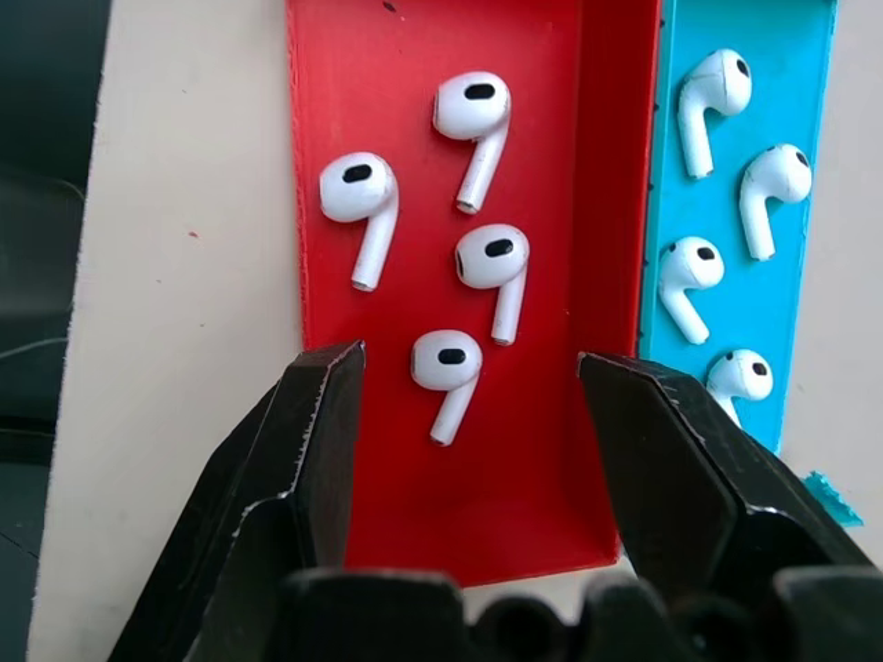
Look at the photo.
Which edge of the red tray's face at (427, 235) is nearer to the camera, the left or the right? the left edge
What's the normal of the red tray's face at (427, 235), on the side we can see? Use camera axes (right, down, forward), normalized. [0.20, 0.18, -0.96]
